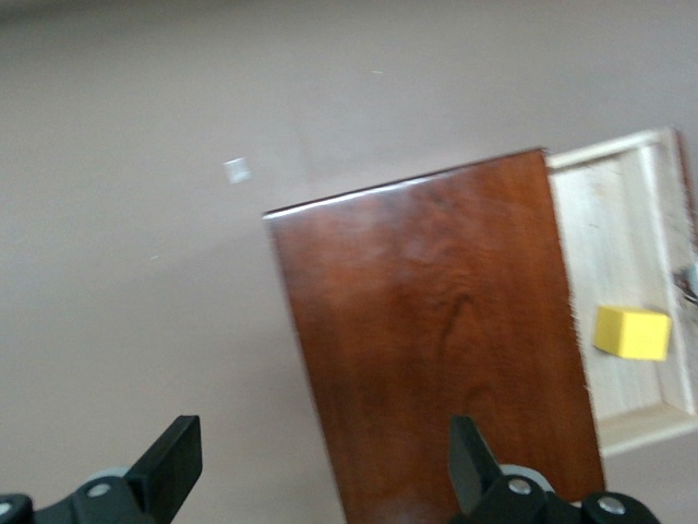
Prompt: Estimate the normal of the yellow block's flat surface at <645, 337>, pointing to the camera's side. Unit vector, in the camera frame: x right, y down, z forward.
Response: (0.02, 0.09, -1.00)

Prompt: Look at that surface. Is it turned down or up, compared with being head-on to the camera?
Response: Down.

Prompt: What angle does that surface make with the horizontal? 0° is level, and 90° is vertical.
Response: 0°.

